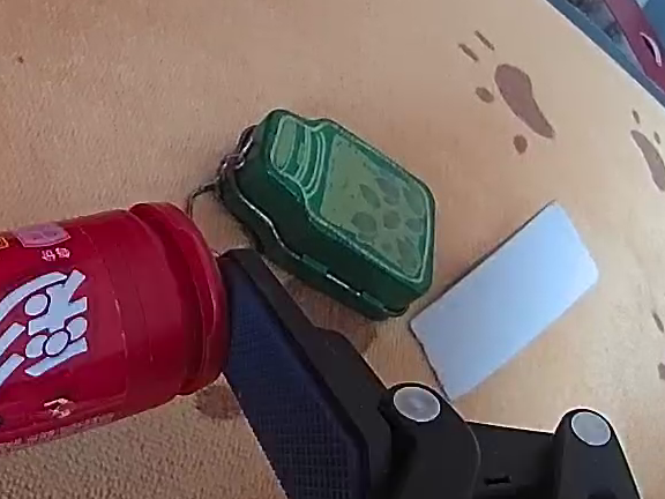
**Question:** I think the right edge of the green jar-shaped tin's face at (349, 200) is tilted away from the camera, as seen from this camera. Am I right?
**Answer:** yes

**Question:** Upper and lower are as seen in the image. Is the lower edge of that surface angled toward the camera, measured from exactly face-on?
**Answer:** yes

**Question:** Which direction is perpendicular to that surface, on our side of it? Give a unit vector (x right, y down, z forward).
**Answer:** x=0.64, y=-0.41, z=-0.65

